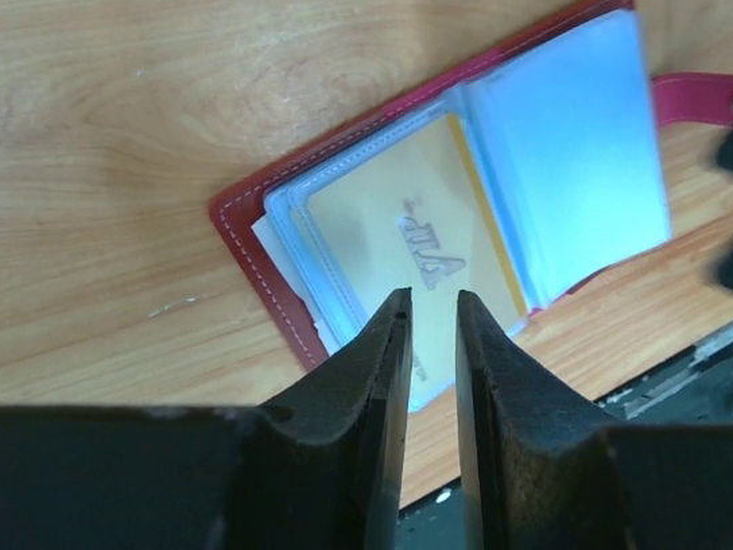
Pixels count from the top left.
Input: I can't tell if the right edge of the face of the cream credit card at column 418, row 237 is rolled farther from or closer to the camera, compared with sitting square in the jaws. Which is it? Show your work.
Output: Normal (right, down, forward): (0.37, 0.35, -0.86)
Line between the fingertips: (0.99, 0.02, -0.11)
Result: Farther from the camera.
